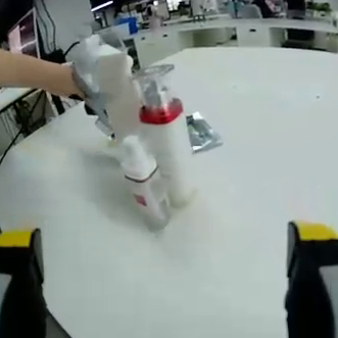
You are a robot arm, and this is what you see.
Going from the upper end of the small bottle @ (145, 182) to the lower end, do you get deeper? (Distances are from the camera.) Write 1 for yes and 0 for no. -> 1
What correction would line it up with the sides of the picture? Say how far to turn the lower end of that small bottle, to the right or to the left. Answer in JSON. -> {"turn": "left", "degrees": 23}
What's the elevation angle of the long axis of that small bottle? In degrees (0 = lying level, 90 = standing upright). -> 83°
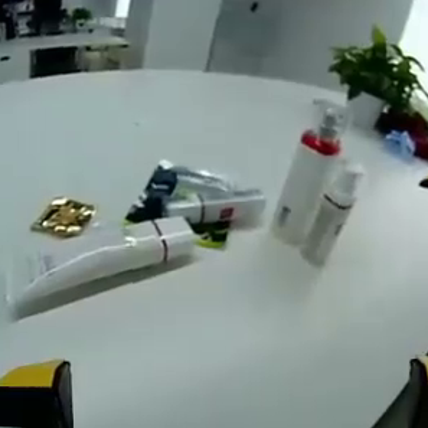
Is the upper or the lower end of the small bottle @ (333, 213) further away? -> lower
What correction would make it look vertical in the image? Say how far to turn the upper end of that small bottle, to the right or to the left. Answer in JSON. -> {"turn": "left", "degrees": 25}
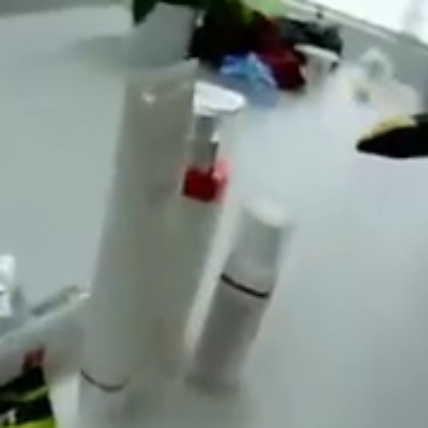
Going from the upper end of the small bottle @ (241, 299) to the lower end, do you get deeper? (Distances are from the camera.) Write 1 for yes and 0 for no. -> 1
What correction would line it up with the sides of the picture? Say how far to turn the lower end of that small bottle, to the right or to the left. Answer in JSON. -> {"turn": "right", "degrees": 20}
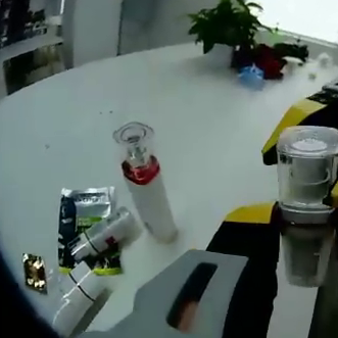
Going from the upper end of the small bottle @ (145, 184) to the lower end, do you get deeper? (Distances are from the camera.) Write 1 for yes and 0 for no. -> 1
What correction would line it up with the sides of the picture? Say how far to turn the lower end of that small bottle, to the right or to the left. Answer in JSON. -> {"turn": "left", "degrees": 17}
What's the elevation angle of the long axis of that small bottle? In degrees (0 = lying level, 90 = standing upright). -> 83°
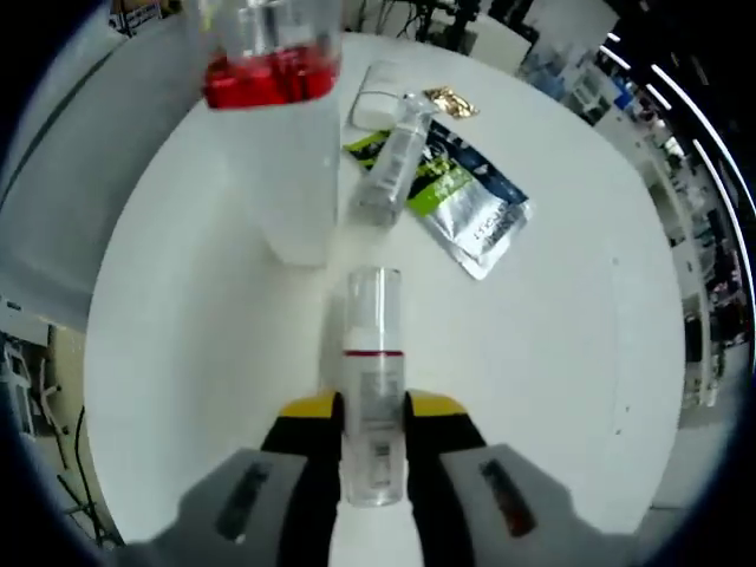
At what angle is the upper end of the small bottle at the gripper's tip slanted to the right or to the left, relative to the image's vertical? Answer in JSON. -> {"direction": "left", "degrees": 1}
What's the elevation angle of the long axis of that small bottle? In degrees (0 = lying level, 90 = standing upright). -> 2°
